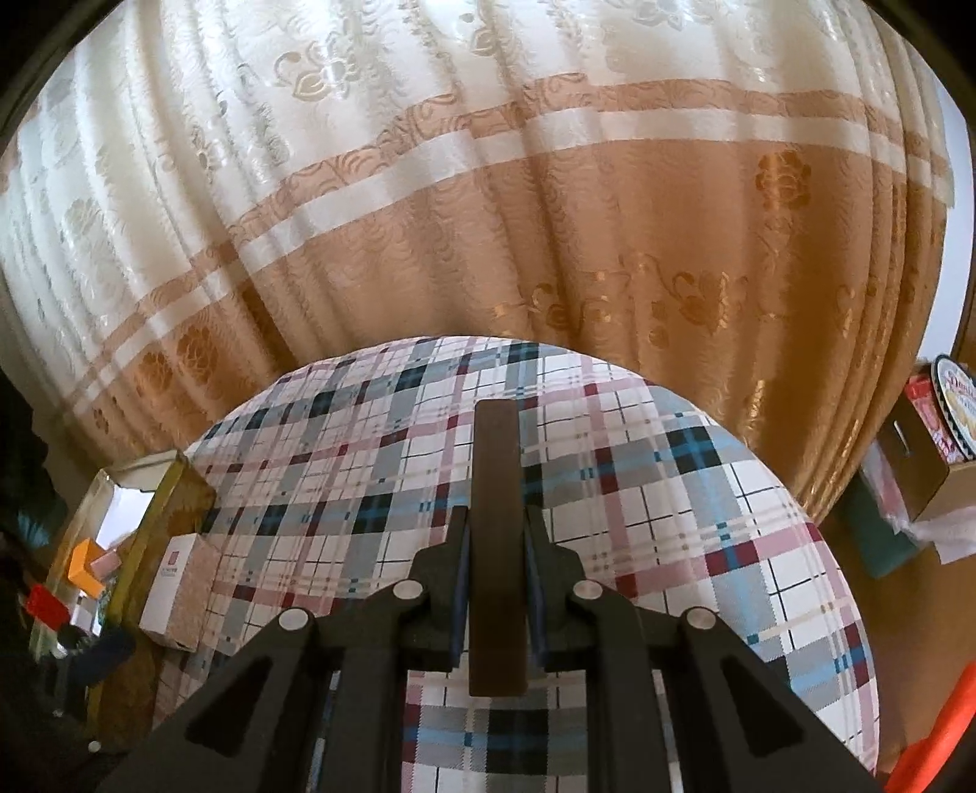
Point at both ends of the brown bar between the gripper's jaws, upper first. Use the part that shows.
<498, 399> and <495, 696>
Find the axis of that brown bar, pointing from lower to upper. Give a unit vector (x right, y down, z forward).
(0.02, -0.82, 0.57)
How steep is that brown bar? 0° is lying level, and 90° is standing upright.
14°
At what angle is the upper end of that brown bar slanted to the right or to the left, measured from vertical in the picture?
1° right
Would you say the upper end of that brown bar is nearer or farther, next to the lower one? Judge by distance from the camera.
farther
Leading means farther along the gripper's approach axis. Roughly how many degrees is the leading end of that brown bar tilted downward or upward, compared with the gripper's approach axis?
44° up
